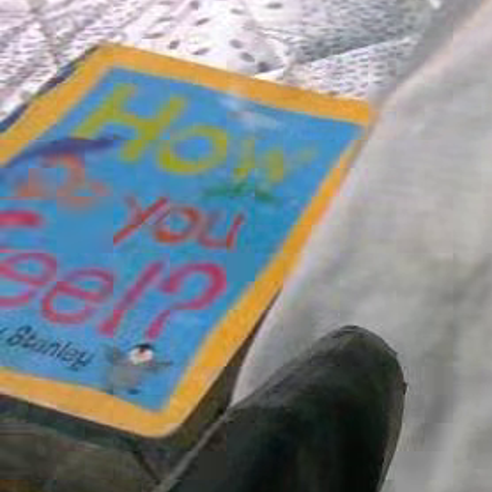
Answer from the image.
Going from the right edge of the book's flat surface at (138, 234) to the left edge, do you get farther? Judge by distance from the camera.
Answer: yes
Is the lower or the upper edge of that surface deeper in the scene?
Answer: the upper edge
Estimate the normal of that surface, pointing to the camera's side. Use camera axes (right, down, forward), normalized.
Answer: (-0.29, -0.66, -0.70)
